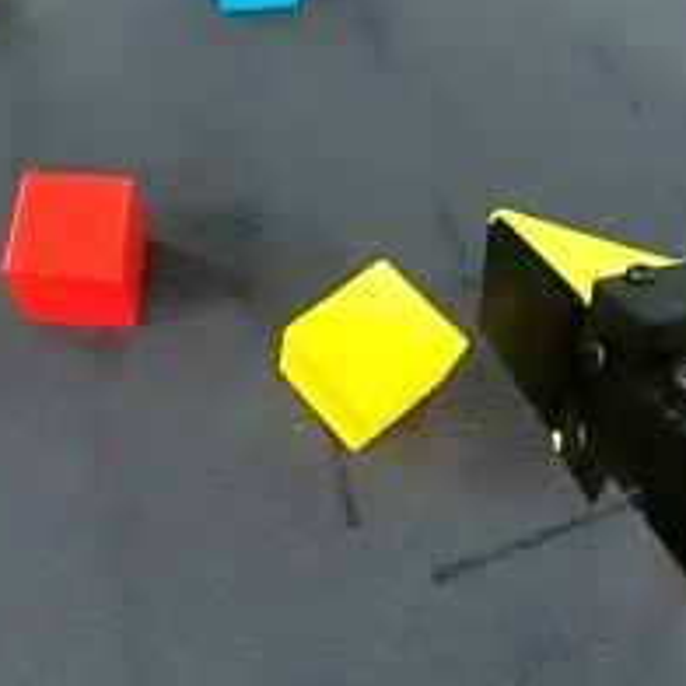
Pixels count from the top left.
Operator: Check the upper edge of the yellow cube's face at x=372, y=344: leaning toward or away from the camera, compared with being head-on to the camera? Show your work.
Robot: Normal (right, down, forward): x=0.10, y=-0.35, z=-0.93
Result: away from the camera
